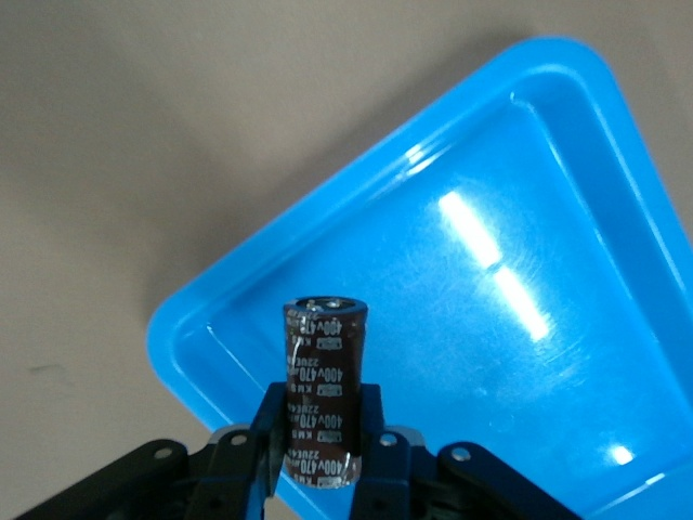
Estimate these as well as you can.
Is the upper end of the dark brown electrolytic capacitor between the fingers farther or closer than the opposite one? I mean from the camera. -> closer
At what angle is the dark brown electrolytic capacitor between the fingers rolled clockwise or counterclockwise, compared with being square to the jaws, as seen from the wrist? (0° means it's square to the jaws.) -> 1° clockwise
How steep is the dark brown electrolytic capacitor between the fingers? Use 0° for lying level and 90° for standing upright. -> 13°
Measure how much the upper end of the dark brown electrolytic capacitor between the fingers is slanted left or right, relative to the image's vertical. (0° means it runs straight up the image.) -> 0°
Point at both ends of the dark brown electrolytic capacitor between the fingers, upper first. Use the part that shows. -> (323, 297) and (324, 487)
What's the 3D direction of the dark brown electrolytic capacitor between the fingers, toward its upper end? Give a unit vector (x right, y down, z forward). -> (0.00, -1.00, -0.07)
